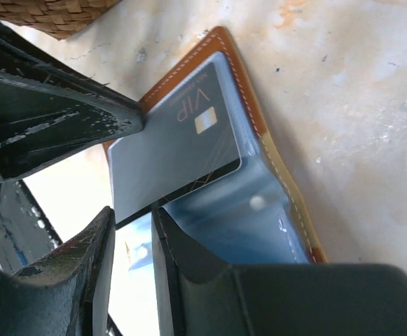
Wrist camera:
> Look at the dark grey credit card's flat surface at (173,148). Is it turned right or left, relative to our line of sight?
left
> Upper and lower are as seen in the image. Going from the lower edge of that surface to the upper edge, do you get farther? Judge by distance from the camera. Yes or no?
yes
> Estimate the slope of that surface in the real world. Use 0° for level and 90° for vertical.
16 degrees
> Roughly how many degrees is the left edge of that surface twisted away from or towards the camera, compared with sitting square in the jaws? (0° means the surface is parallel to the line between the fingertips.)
away by 50 degrees
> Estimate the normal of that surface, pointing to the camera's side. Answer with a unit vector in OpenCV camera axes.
[-0.62, -0.22, -0.75]
